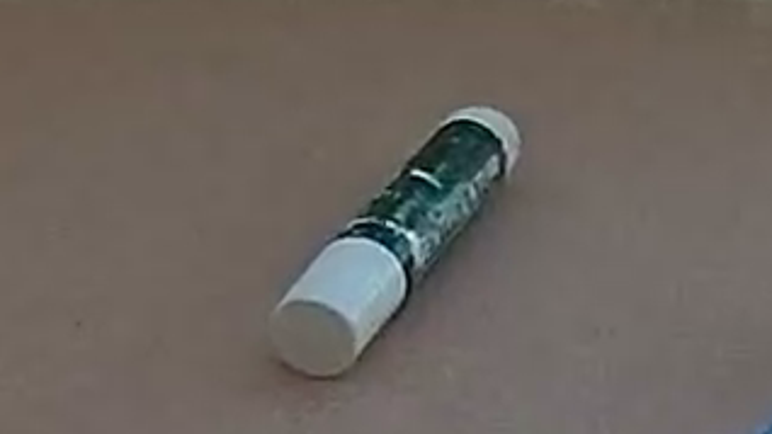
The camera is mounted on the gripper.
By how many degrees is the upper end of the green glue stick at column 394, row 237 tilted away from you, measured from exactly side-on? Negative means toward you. 50
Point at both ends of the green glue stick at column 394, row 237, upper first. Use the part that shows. column 506, row 115 and column 288, row 364
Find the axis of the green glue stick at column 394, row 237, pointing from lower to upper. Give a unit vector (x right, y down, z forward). (0.42, -0.50, 0.76)
